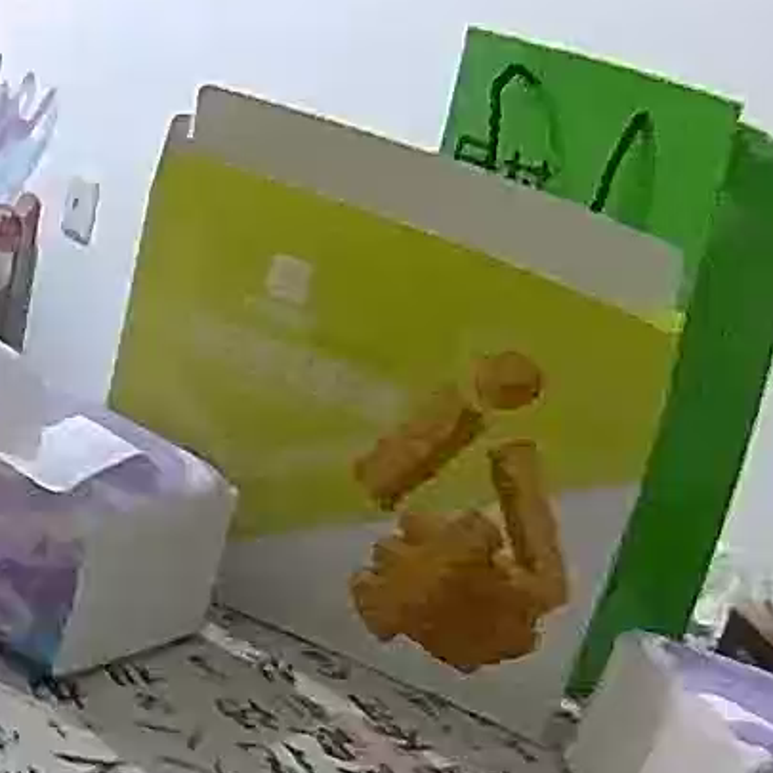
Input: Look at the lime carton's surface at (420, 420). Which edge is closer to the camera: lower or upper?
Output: upper
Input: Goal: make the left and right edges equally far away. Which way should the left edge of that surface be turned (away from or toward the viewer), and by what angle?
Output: turn it 2° toward the viewer
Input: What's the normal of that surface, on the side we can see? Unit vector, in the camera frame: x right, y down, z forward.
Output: [-0.05, 0.15, -0.99]
